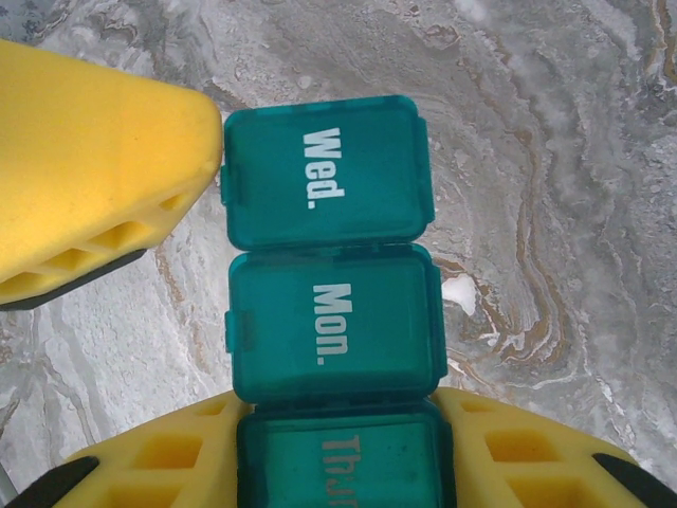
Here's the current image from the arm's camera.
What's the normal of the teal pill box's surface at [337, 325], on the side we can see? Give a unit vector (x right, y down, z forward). [-0.09, -0.09, -0.99]
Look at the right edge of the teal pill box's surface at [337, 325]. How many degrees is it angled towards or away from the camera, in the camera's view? 5 degrees towards
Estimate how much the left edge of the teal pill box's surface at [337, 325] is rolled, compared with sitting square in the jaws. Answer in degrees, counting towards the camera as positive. -5
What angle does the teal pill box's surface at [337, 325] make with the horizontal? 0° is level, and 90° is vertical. 19 degrees
